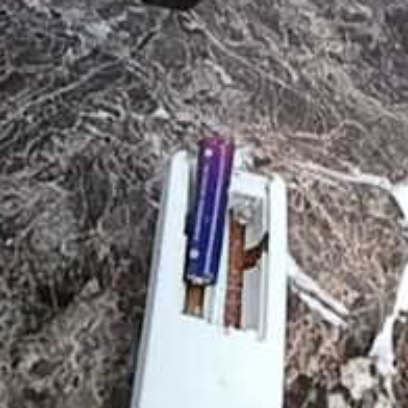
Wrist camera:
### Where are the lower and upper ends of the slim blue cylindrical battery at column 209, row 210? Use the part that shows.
column 200, row 283 and column 218, row 137

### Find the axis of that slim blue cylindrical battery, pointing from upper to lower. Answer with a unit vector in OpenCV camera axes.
[-0.12, 0.87, -0.48]

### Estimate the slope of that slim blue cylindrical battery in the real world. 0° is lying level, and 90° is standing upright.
13 degrees

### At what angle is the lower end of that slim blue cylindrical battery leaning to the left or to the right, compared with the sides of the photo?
7 degrees to the left

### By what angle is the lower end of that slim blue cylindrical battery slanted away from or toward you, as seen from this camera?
29 degrees toward me

